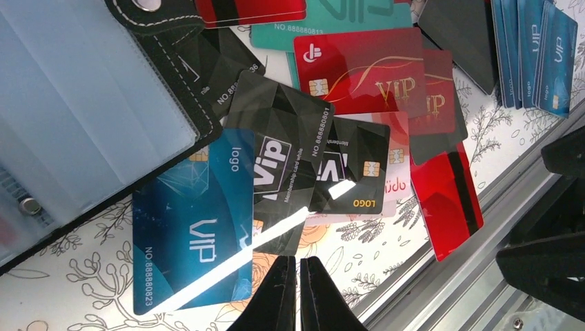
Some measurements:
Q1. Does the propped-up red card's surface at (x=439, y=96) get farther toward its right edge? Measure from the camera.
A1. yes

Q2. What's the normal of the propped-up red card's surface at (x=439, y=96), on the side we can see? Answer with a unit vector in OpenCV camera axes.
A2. (0.39, 0.06, -0.92)

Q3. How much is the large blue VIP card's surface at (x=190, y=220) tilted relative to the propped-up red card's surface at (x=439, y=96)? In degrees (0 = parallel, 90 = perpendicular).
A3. 1 deg

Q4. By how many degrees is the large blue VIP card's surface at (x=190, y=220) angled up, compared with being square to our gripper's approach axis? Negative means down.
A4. 20

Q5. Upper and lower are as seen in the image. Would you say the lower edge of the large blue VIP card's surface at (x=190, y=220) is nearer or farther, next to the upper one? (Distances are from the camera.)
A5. farther

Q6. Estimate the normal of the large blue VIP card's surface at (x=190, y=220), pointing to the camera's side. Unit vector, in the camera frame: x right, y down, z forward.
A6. (0.37, 0.07, -0.92)

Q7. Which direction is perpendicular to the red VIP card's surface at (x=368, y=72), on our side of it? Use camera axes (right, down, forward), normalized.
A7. (0.38, 0.09, -0.92)

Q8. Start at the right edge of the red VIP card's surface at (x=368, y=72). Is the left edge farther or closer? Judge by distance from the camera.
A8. closer

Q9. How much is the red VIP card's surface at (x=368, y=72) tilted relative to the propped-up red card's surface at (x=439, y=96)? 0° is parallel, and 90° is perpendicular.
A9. 2 deg

